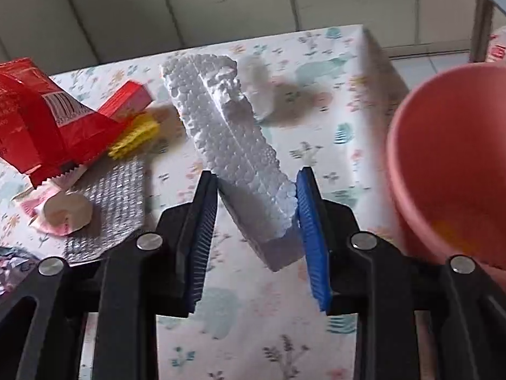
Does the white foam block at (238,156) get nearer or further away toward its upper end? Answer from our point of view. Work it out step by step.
Ends: upper (189,46); lower (290,264)
Axis, lower to upper (right, down, forward): x=-0.42, y=-0.90, z=0.12
Result: Further away

